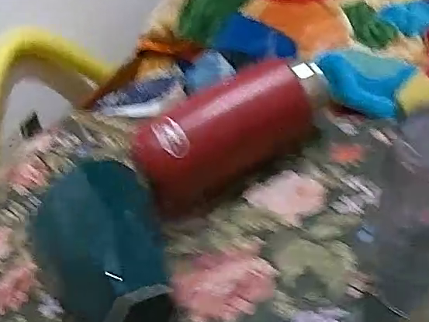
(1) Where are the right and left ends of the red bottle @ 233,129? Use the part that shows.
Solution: 326,83 and 144,185
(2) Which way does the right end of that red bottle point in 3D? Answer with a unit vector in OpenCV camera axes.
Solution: [0.85, -0.47, 0.25]
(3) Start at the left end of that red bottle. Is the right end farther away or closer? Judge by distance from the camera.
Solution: Farther away.
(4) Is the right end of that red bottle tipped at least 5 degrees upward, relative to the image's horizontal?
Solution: Yes.
